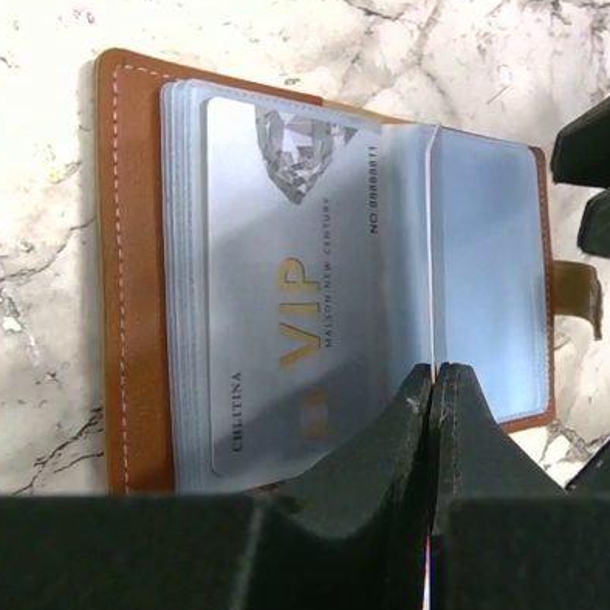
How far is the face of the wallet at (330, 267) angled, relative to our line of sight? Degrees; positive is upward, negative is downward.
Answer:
4
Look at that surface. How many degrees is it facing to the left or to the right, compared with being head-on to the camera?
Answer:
35° right
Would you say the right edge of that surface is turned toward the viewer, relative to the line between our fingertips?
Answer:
no
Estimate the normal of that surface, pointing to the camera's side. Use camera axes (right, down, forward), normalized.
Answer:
x=0.54, y=-0.02, z=-0.84
